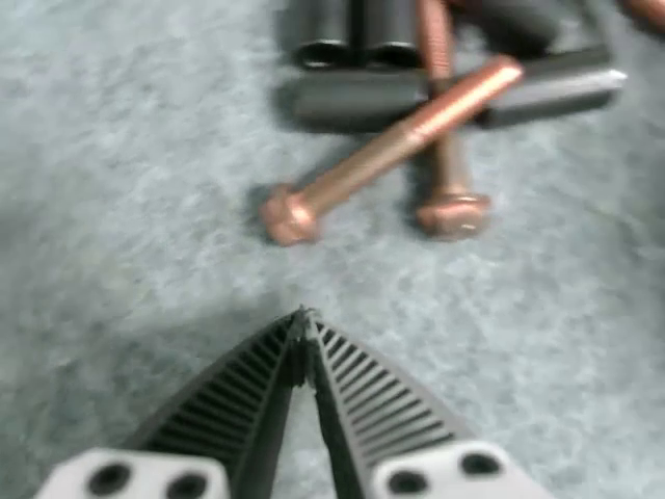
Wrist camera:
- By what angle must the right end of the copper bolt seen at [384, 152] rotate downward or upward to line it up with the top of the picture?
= Turn it 34° down.
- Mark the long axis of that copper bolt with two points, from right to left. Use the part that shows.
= [518, 61] and [268, 231]
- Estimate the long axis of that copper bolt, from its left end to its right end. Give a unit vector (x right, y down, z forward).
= [0.82, -0.54, -0.18]
